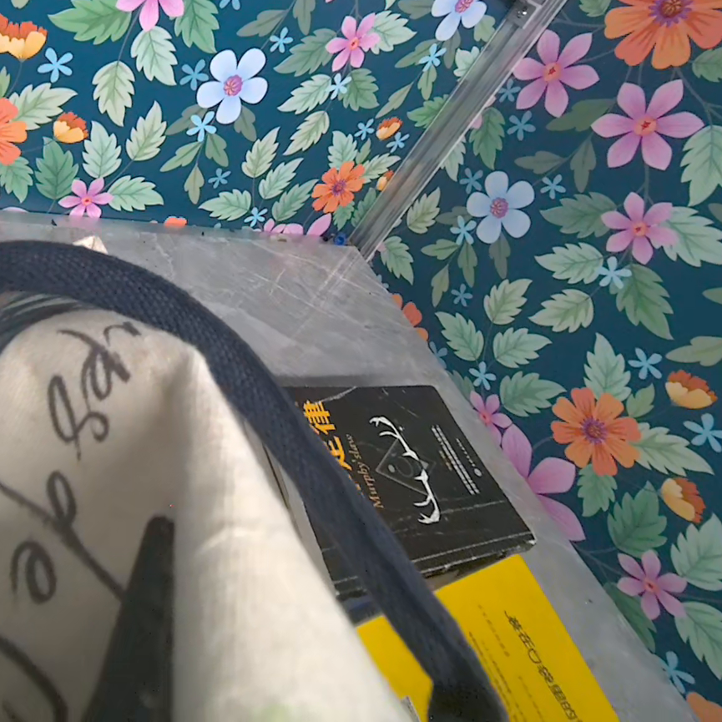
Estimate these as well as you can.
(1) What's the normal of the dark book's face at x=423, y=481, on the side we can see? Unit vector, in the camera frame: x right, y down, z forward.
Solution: x=0.46, y=-0.56, z=-0.68
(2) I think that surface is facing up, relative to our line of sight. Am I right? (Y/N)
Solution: Y
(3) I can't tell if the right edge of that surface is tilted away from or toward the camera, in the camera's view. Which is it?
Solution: away
